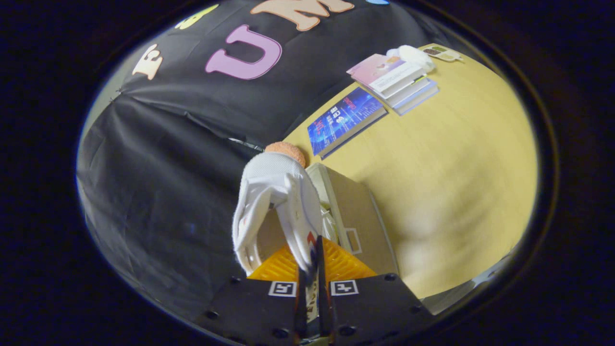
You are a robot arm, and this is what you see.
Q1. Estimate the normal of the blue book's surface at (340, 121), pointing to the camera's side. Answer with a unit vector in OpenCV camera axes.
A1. x=-0.73, y=-0.33, z=-0.60

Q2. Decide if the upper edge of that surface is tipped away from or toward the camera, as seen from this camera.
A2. Away from the camera.

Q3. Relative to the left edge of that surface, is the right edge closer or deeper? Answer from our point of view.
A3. Closer.

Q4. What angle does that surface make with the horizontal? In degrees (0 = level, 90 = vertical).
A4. 0 degrees.

